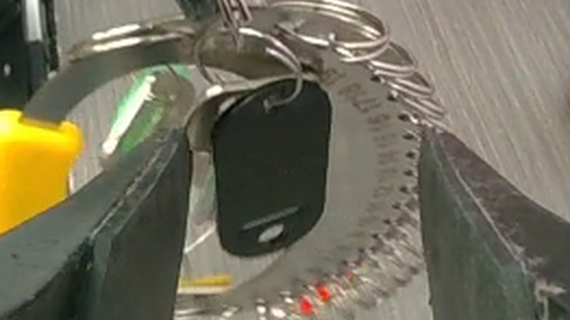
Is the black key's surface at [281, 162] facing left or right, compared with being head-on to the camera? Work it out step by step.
Normal (right, down, forward): x=0.19, y=0.79, z=-0.59
Result: Right.
